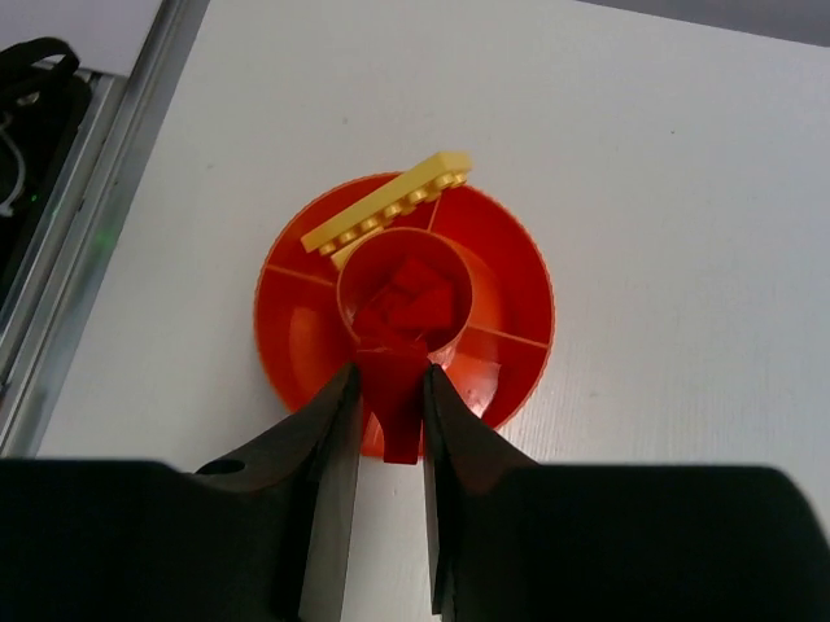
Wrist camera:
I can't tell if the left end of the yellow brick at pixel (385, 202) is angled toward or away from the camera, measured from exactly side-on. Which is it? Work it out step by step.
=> Ends: left (302, 244); right (469, 158)
Axis, right to left (right, down, forward): (-0.82, 0.31, 0.48)
Result: Away.
